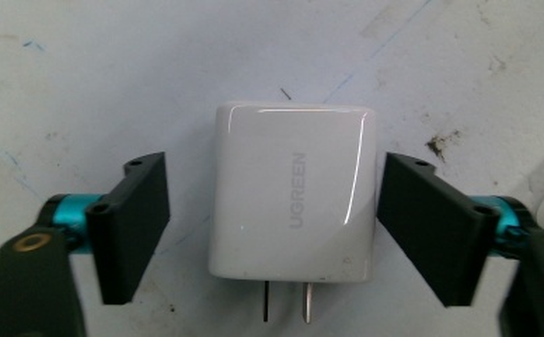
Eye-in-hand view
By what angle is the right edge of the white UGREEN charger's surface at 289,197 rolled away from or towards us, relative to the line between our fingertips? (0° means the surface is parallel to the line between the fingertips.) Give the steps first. Normal (right, down, forward): x=0.07, y=-0.09, z=-0.99
Line between the fingertips: x=1.00, y=0.00, z=0.08
Result: 0°.
